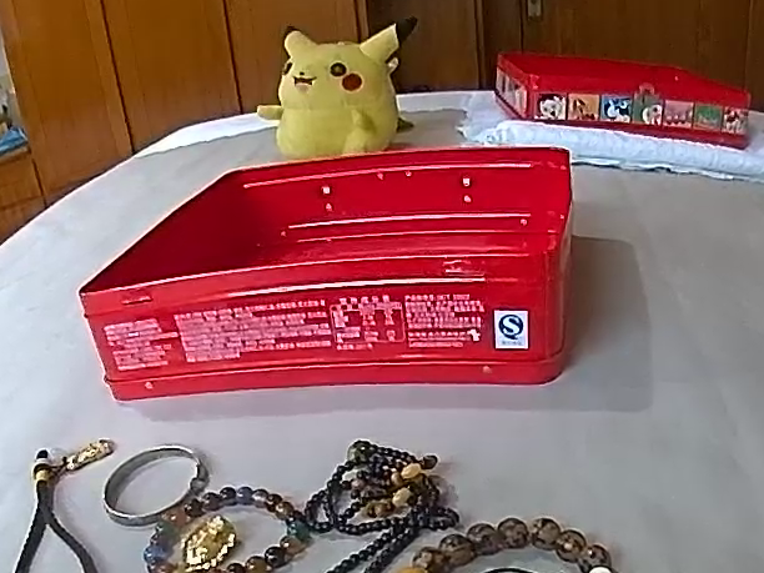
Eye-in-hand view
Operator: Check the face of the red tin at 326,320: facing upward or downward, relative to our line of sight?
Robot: Down.
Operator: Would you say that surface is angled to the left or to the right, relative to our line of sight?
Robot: Left.
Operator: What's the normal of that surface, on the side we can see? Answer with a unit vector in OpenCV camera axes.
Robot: x=-0.21, y=0.37, z=-0.90
